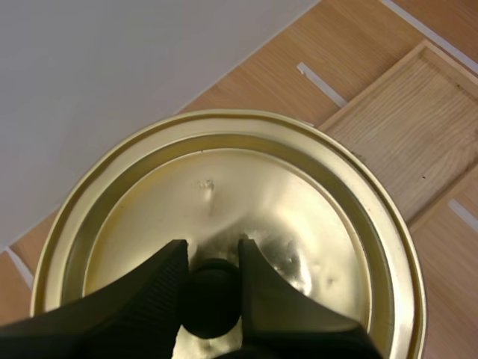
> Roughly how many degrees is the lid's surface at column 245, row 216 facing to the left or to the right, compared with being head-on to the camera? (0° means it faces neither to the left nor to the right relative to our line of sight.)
to the left by 2 deg
